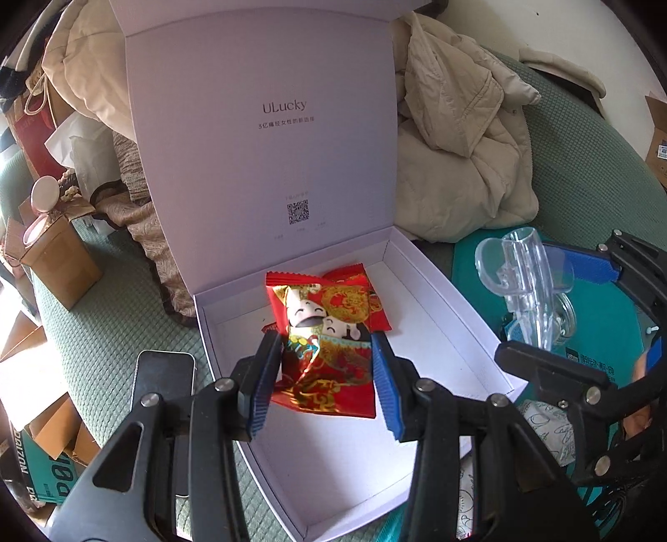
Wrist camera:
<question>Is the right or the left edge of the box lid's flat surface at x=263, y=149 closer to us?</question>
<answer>the left edge</answer>
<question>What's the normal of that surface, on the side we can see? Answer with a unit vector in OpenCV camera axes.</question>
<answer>x=0.49, y=0.50, z=-0.72</answer>
